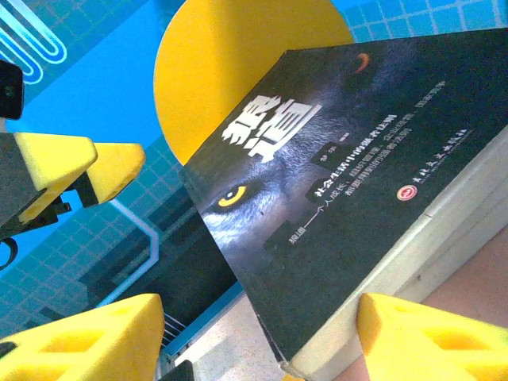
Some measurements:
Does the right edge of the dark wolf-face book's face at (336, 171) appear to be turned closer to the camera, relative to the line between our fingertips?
yes

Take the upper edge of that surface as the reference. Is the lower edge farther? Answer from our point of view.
no

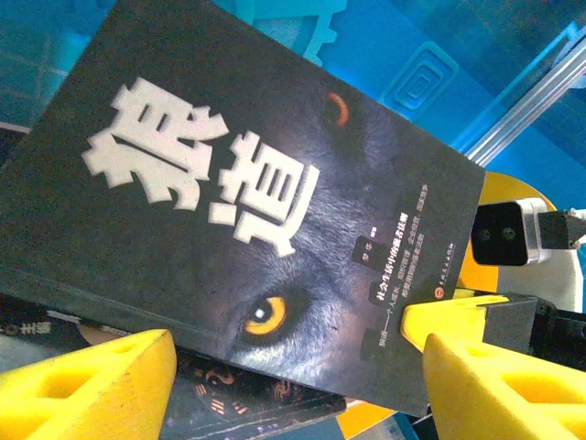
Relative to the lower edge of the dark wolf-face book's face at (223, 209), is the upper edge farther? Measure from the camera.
yes

